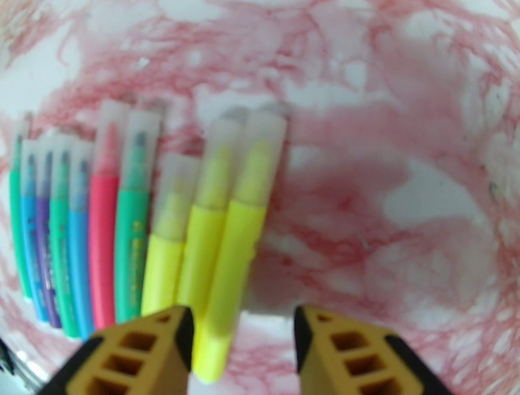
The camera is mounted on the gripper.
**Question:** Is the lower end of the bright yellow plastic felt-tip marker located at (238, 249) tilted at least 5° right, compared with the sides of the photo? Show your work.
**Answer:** Ends: lower (205, 382); upper (271, 111)
Result: Nope

